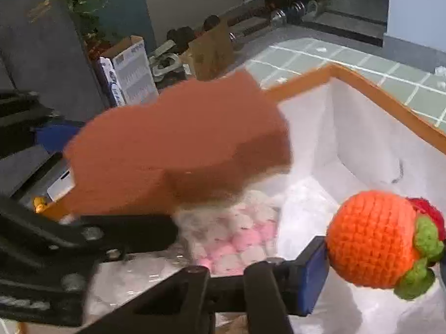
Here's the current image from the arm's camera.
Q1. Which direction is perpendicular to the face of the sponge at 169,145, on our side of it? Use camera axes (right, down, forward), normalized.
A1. [-0.21, -0.66, -0.72]

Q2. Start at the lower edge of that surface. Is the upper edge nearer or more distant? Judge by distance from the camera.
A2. More distant

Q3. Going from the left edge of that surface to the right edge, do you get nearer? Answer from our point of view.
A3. Yes

